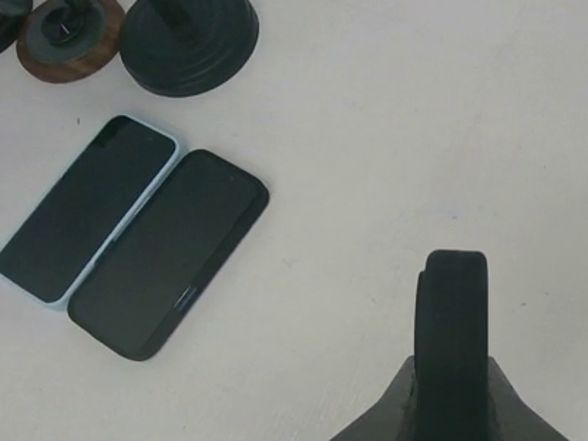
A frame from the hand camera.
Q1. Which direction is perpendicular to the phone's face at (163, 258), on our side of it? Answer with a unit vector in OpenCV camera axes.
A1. x=-0.33, y=-0.43, z=-0.84

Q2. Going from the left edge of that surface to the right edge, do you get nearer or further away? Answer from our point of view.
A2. nearer

